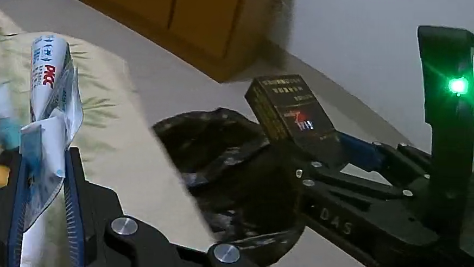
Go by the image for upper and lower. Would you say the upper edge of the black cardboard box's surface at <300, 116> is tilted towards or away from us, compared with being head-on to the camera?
away

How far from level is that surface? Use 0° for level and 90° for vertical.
7°

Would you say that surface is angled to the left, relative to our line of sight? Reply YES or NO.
NO

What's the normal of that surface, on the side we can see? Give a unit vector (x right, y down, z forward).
x=0.43, y=-0.62, z=-0.65

